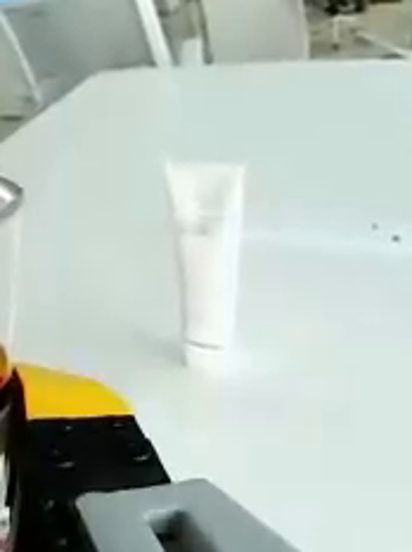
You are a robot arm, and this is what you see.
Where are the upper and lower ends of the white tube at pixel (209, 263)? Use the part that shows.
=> (205, 160) and (205, 366)
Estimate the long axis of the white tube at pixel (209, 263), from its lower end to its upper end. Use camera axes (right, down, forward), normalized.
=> [-0.03, -0.80, -0.60]
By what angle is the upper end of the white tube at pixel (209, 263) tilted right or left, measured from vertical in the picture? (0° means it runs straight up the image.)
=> 0°
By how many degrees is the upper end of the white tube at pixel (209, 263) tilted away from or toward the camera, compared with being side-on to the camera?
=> 37° toward
